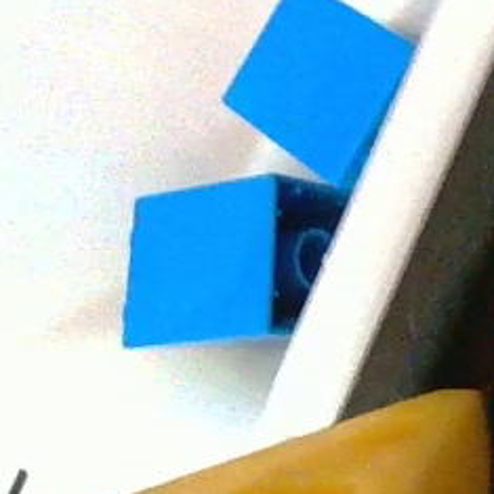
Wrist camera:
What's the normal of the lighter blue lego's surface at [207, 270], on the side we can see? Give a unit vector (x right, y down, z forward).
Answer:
[-0.73, -0.11, -0.68]
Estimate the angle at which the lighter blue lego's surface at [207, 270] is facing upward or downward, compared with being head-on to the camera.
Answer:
8° upward
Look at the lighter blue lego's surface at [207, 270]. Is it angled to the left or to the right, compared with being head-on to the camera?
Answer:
to the left
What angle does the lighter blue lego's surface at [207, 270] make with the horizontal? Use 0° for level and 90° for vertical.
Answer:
3°
